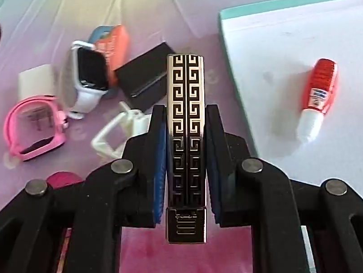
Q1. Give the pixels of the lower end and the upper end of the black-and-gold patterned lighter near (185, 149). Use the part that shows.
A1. (186, 243) and (184, 54)

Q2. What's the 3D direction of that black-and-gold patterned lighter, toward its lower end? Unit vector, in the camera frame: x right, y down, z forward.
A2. [0.01, 1.00, -0.01]

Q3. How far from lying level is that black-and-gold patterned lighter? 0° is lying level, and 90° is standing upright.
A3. 17 degrees

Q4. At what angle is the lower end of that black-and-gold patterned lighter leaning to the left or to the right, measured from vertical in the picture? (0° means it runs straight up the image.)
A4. Right by 1 degree

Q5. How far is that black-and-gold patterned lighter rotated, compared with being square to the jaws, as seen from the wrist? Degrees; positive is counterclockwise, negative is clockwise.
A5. 1

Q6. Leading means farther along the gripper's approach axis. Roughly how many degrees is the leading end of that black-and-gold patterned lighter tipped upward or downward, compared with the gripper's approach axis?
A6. Up by 55 degrees

